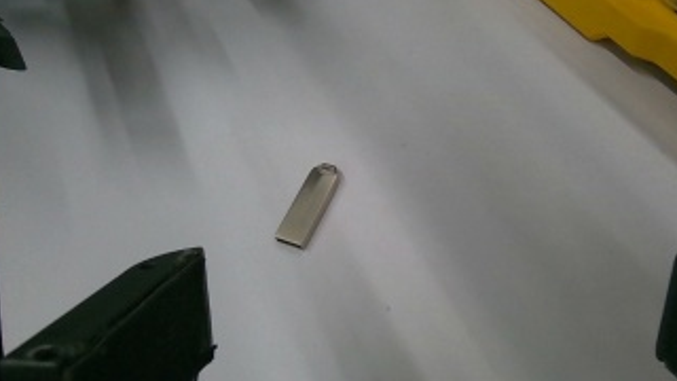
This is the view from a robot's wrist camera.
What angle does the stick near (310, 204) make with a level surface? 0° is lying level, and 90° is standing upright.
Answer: 2 deg
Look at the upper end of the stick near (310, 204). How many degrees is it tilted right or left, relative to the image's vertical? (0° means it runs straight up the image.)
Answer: 28 deg right
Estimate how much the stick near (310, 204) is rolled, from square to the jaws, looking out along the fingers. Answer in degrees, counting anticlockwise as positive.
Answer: -29
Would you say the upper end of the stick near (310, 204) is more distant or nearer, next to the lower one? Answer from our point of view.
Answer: more distant
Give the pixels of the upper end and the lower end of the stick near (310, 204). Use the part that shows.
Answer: (332, 164) and (288, 245)
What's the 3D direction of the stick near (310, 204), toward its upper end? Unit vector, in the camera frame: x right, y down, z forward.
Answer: x=0.42, y=-0.80, z=0.43
